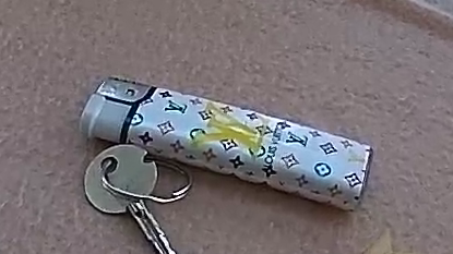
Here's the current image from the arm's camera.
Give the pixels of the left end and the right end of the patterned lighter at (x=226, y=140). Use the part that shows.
(x=84, y=101) and (x=366, y=186)
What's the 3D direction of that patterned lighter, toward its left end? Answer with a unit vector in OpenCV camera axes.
x=-0.95, y=-0.28, z=0.15
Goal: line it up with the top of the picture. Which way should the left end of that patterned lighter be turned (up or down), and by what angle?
turn it 17° down
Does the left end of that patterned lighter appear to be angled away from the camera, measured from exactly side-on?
yes
